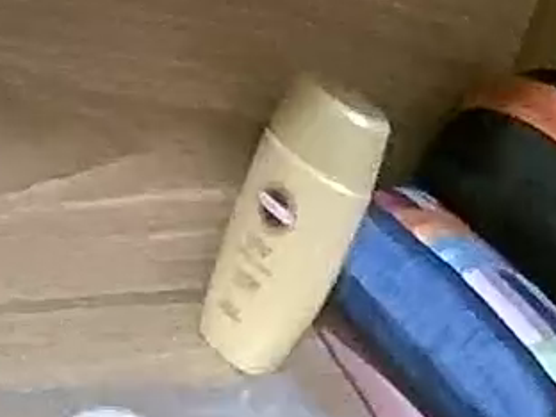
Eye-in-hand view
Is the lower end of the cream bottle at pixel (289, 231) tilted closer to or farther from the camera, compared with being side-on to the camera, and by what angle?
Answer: 22 degrees farther
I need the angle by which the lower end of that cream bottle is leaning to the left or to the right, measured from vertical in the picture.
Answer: 21 degrees left
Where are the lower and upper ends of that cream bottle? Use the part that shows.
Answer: (232, 369) and (341, 91)
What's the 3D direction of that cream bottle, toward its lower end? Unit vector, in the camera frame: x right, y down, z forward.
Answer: [-0.36, 0.87, 0.35]
